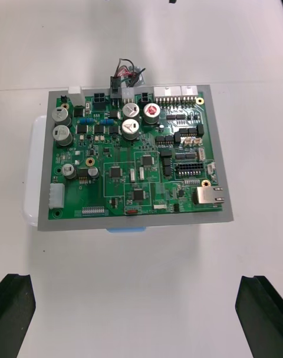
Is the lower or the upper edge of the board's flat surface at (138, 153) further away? The upper edge.
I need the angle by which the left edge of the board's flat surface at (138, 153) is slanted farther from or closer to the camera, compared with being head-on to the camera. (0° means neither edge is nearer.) 0°.
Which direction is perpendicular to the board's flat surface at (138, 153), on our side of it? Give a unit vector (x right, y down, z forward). (0.02, -0.26, -0.97)
